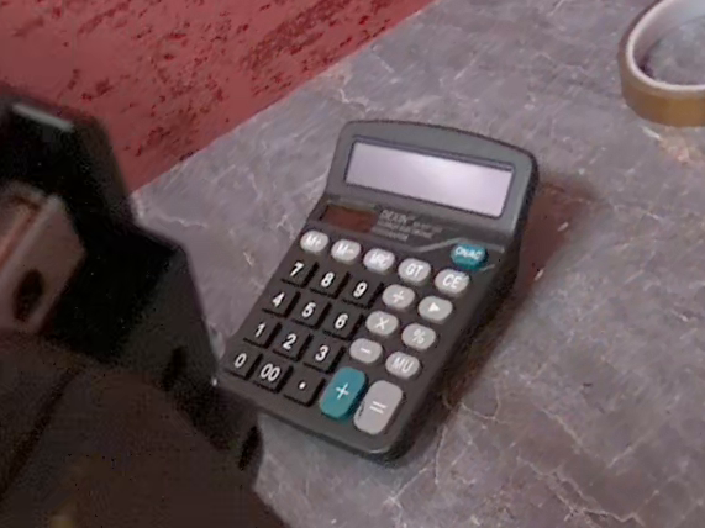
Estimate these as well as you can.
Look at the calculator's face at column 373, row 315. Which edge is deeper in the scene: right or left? left
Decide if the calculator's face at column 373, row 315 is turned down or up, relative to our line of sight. up
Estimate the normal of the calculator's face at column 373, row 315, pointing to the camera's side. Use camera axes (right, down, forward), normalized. x=-0.44, y=-0.61, z=-0.66
